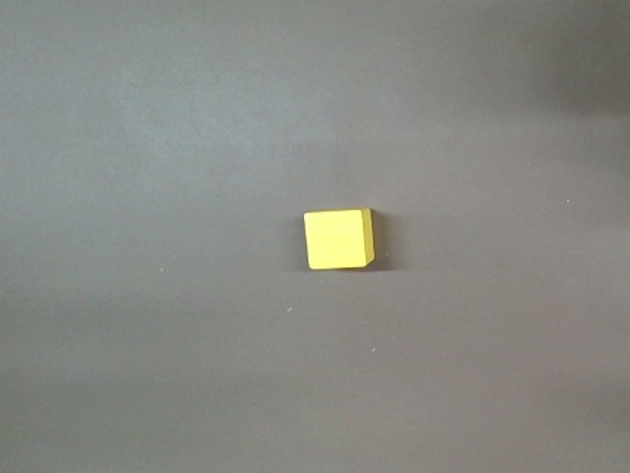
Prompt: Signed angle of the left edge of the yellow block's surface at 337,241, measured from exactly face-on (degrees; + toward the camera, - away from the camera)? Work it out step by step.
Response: Normal (right, down, forward): (-0.28, 0.03, -0.96)
Result: -14

